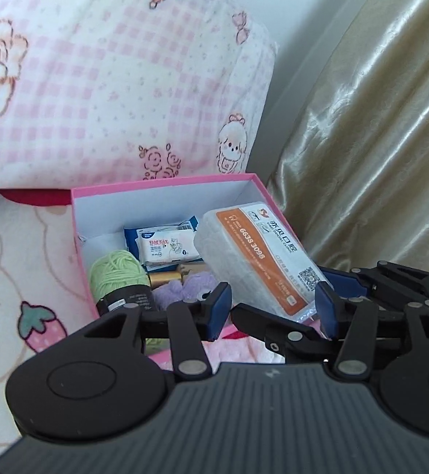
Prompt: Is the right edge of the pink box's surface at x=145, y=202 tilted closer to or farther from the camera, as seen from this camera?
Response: farther

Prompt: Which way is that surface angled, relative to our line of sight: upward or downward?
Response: down

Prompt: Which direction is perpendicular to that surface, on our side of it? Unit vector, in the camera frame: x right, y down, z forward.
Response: x=0.42, y=0.83, z=-0.38

